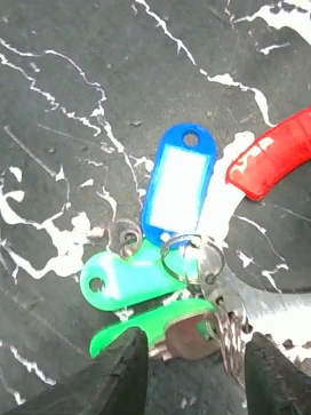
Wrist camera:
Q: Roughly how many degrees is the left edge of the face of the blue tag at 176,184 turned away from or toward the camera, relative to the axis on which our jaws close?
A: 4° toward.
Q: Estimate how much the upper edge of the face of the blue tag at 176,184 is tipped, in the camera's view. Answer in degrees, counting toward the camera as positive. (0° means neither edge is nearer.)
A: -14
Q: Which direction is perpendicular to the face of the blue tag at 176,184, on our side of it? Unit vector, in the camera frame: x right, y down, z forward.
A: (-0.01, -0.20, -0.98)
